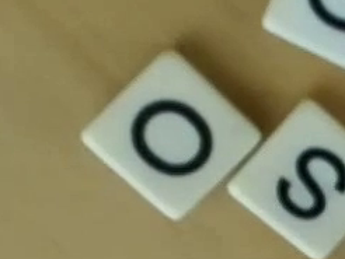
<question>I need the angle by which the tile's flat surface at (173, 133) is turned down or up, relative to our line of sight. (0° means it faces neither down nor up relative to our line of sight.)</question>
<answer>down by 10°</answer>
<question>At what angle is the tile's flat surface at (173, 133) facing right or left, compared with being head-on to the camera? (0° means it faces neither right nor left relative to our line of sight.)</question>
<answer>left by 7°</answer>
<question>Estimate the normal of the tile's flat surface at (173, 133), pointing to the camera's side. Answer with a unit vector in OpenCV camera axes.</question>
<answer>[-0.12, 0.16, -0.98]</answer>
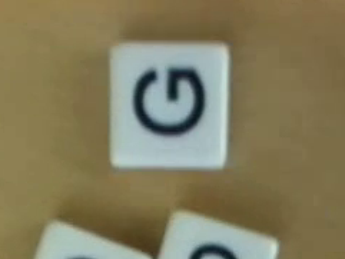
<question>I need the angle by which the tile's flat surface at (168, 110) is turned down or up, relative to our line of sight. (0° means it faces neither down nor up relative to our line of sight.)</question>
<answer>up by 6°</answer>
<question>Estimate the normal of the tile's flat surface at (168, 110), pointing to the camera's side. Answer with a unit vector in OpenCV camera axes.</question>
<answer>[0.01, -0.09, -1.00]</answer>
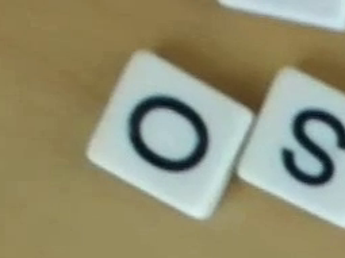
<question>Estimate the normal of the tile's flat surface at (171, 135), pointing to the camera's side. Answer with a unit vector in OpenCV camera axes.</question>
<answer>[-0.35, -0.08, -0.93]</answer>
